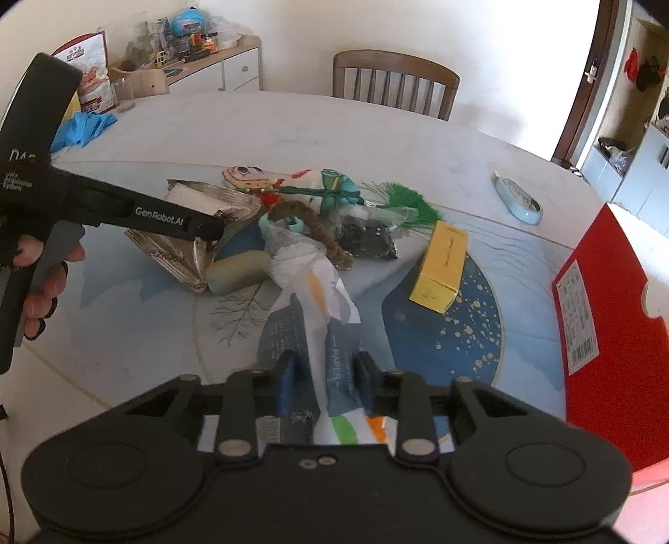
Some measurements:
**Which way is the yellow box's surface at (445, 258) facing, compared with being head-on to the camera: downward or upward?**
Upward.

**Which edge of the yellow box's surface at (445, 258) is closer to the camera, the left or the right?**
The left edge.

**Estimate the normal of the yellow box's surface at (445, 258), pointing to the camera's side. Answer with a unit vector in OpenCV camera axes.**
[0.11, -0.64, -0.76]

